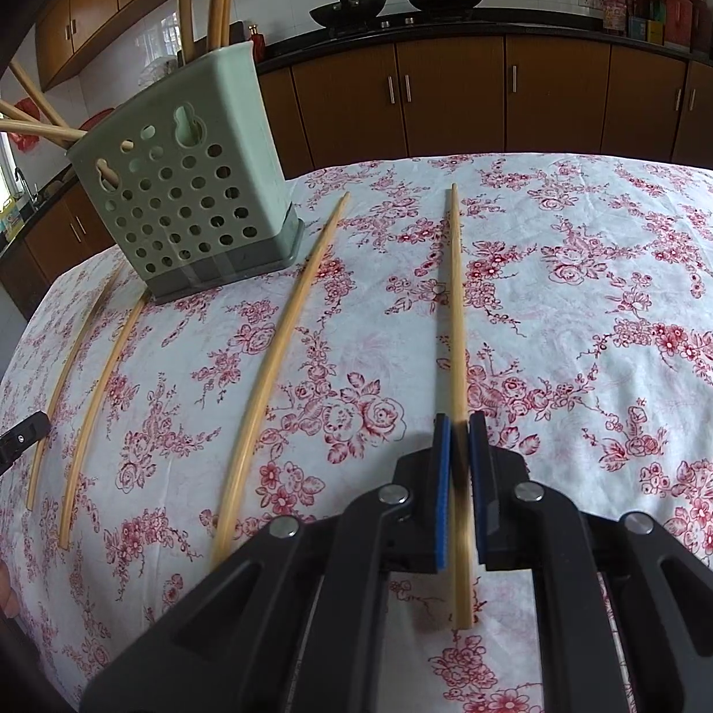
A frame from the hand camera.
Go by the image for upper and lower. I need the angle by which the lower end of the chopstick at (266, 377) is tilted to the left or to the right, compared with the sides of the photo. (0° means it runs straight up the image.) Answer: 19 deg left.
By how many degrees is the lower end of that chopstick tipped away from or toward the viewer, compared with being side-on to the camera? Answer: 35 deg toward.
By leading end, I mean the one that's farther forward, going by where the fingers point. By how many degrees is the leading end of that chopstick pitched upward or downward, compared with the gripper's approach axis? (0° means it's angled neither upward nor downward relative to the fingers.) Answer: 37 deg up.
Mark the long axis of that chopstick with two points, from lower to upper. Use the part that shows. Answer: (218, 570) and (350, 193)
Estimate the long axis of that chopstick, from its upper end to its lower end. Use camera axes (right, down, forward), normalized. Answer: x=-0.20, y=0.82, z=-0.54
